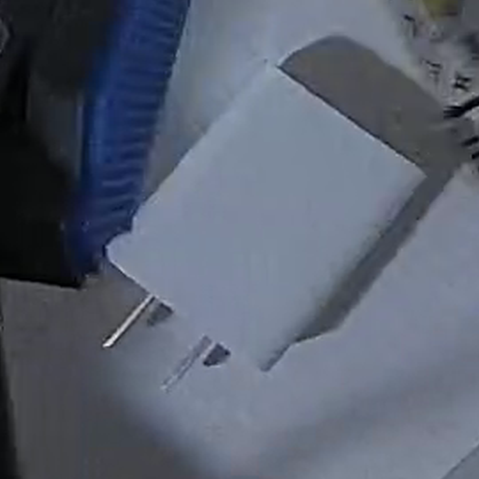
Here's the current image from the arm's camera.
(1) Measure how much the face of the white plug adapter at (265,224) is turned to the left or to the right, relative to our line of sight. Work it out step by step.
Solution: Normal (right, down, forward): x=-0.16, y=0.07, z=-0.98
Result: left by 8°
